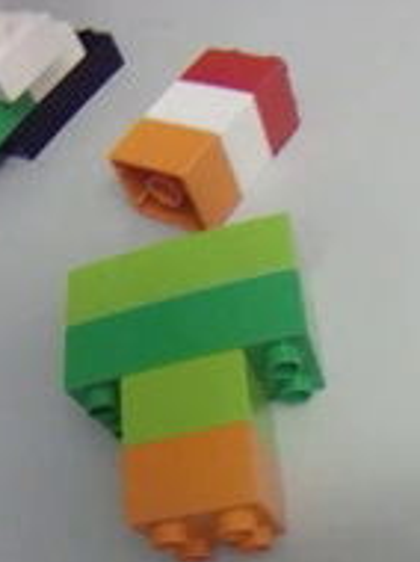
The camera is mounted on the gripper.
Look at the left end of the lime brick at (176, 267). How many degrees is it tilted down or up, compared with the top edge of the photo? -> down by 14 degrees
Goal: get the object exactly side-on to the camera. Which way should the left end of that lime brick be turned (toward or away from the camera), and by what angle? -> turn it toward the camera by 14 degrees
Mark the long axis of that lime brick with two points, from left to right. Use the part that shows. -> (62, 299) and (292, 240)
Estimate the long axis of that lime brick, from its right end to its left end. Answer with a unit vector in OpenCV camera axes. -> [-0.95, 0.22, 0.20]
